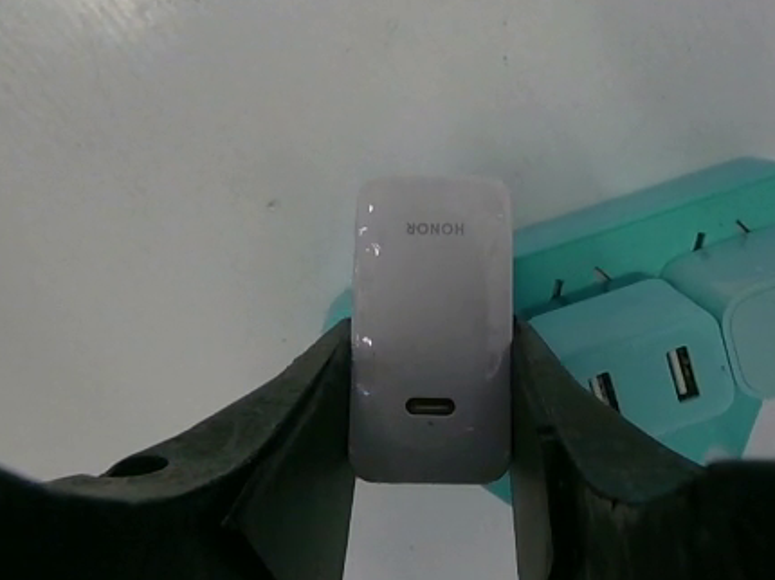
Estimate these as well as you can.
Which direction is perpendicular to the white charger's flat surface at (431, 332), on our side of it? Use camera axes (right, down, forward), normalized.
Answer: [-0.08, -0.09, -0.99]
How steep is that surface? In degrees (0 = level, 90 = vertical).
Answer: 29 degrees
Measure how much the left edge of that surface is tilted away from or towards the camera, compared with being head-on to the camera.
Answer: Away from the camera by 1 degree
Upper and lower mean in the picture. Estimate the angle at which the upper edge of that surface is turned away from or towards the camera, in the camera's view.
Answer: Away from the camera by 2 degrees
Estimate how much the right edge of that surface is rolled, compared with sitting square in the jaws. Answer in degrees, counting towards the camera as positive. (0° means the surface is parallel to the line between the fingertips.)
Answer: -2
